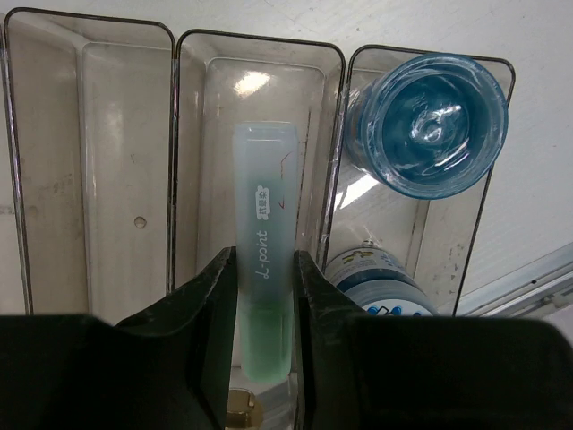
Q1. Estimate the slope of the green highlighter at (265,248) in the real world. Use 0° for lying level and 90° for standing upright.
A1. 6 degrees

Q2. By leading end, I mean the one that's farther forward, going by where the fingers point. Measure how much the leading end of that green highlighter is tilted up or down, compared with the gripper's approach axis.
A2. 60 degrees up

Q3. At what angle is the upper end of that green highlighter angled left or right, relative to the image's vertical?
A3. 0 degrees

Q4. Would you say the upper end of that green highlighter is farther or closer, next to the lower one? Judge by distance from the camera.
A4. Closer

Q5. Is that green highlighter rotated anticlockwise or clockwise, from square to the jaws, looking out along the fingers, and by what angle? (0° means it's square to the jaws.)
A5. 1 degree clockwise

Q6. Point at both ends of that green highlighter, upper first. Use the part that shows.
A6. (265,122) and (266,383)

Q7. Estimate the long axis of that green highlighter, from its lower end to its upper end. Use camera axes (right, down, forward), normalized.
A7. (0.02, -0.94, -0.35)

